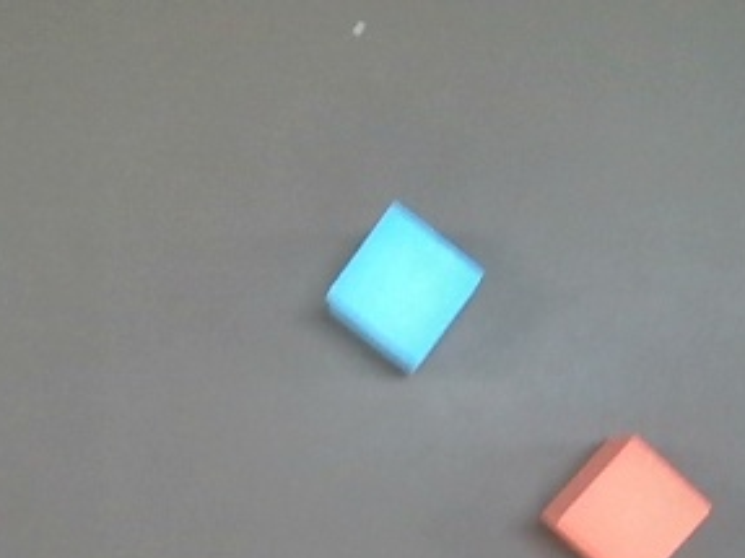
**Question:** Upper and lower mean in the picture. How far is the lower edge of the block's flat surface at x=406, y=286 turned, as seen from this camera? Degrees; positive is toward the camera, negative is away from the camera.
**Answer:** 7

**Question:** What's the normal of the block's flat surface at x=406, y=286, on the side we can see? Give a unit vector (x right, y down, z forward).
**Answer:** [0.00, -0.13, -0.99]

